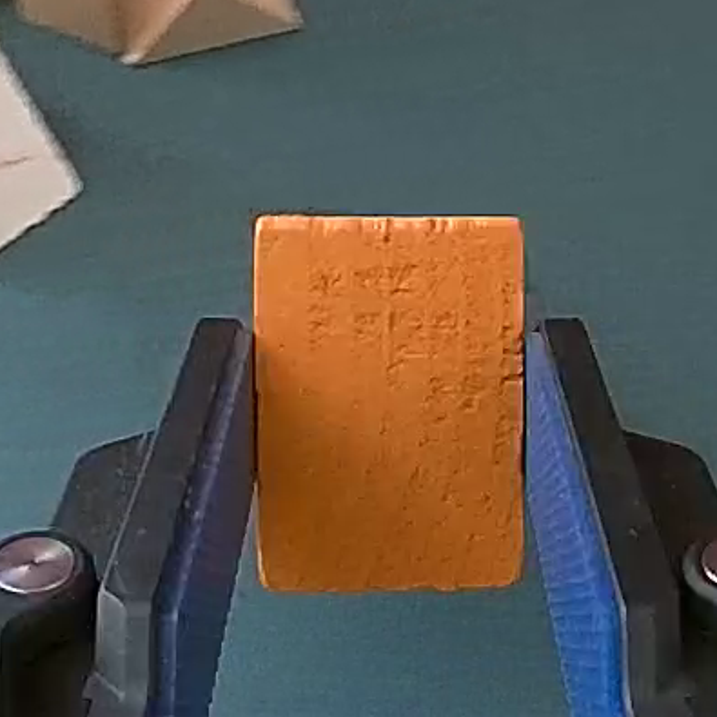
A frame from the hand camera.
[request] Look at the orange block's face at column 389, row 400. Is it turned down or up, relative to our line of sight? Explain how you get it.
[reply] Normal (right, down, forward): x=-0.02, y=0.19, z=-0.98
Result: Down
